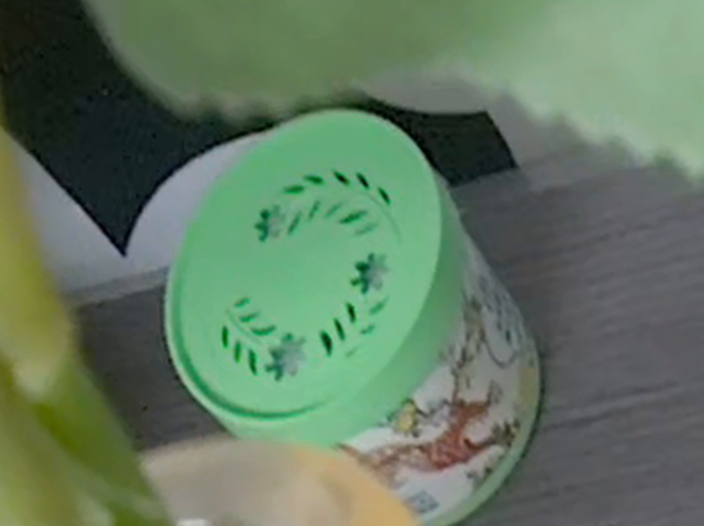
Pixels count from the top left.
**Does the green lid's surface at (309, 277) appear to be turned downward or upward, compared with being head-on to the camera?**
up

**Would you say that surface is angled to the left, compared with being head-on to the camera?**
yep

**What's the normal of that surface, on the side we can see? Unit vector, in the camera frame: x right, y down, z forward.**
x=-0.49, y=-0.54, z=-0.68

